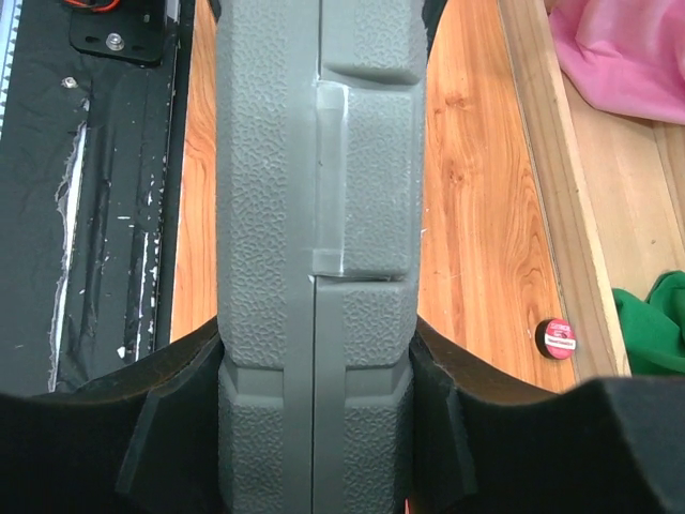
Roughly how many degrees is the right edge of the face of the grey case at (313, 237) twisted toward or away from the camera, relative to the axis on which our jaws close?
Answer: Away from the camera by 1°.
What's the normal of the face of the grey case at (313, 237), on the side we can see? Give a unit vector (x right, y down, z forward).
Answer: (0.03, 0.04, -1.00)
